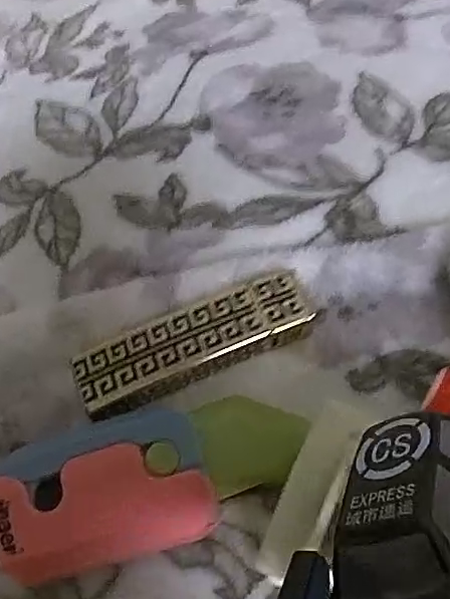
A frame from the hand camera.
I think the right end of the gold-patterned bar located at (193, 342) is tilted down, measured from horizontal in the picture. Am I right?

No.

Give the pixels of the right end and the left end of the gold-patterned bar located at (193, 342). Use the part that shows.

(310, 293) and (78, 394)

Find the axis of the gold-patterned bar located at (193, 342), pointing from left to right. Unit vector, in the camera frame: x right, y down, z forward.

(0.93, -0.37, 0.07)

